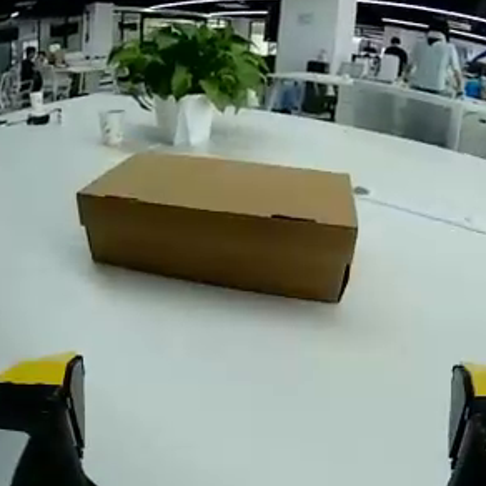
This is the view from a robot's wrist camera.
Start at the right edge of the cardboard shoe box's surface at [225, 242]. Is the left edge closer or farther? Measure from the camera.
farther

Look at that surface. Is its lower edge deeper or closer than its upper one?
deeper

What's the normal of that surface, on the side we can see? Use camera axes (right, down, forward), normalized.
[-0.22, 0.53, -0.82]

